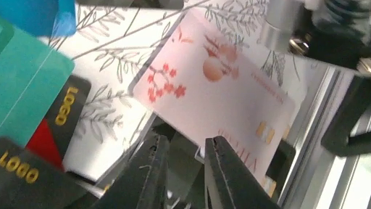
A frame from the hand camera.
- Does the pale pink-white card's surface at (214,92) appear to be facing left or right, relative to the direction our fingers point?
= Right.
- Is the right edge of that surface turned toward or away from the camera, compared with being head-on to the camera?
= Away from the camera.
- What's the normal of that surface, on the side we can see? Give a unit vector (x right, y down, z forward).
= (0.46, 0.02, -0.89)
